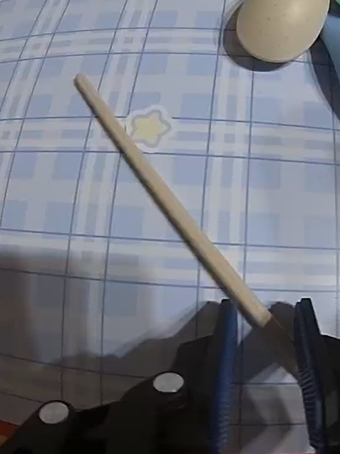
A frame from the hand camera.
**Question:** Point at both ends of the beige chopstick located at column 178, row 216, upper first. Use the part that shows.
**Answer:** column 76, row 75 and column 288, row 351

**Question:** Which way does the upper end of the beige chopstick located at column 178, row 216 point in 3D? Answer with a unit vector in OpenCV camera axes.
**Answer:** (-0.59, -0.77, 0.26)

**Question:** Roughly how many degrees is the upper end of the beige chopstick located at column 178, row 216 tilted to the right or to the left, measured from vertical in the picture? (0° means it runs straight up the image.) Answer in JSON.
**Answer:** {"direction": "left", "degrees": 37}

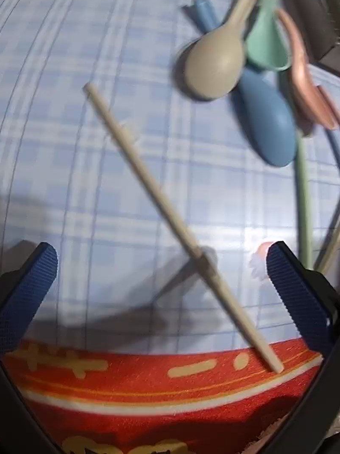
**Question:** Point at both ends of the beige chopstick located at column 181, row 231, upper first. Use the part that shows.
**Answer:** column 86, row 84 and column 279, row 373

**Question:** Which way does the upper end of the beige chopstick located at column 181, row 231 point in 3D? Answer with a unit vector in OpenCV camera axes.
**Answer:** (-0.55, -0.83, -0.07)

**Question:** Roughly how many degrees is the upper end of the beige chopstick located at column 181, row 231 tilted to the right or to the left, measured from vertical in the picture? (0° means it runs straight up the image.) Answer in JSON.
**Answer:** {"direction": "left", "degrees": 34}

